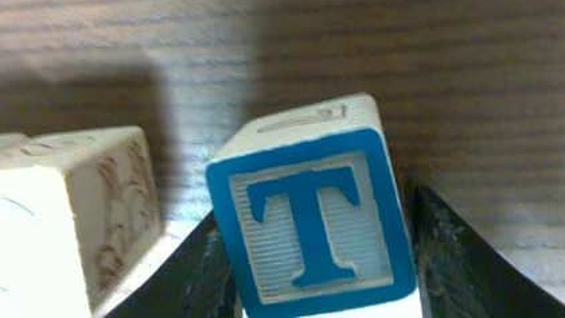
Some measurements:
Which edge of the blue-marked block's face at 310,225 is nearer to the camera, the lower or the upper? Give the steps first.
Normal (right, down, forward): x=-0.12, y=0.26, z=-0.96
Result: The upper edge

